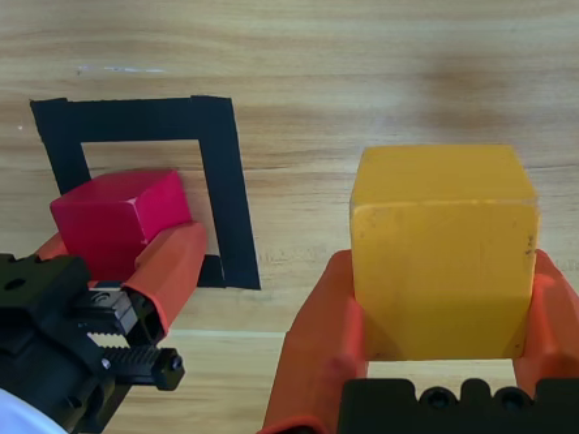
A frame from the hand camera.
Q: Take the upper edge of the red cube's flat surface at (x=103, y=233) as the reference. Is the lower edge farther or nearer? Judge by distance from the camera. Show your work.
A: Normal (right, down, forward): x=-0.28, y=0.41, z=-0.87
Result: Farther
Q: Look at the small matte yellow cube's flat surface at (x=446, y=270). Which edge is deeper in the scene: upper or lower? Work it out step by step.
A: Normal (right, down, forward): x=-0.23, y=0.40, z=-0.89
Result: Lower
